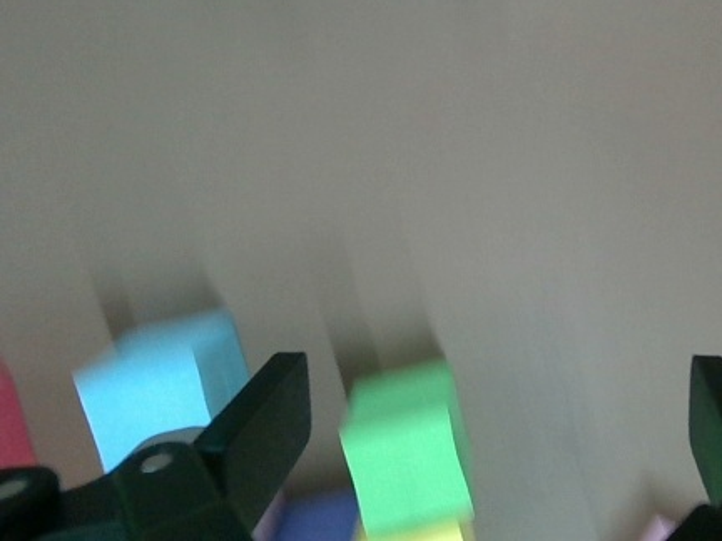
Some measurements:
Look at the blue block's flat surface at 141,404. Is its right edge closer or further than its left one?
closer

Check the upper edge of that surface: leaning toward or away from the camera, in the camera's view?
toward

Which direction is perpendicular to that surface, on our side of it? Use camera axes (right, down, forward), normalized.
[-0.08, 0.28, -0.96]

